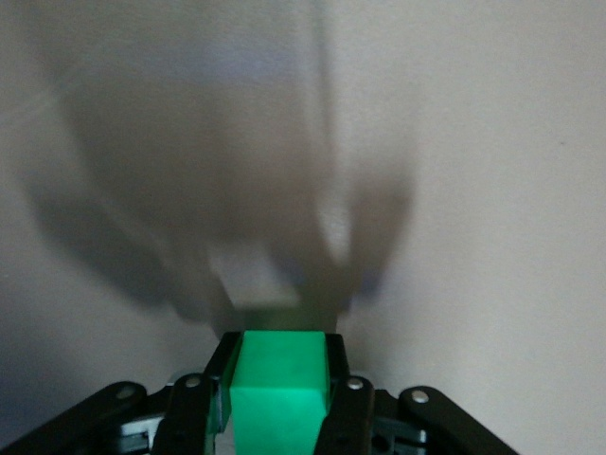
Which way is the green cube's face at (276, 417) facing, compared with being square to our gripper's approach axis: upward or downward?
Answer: downward
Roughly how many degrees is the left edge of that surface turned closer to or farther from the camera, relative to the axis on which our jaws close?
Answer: 1° farther from the camera
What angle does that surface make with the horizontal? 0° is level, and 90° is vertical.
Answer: 9°
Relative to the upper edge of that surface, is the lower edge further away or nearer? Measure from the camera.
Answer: further away
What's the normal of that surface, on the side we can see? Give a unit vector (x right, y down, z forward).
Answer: (-0.02, 0.27, -0.96)
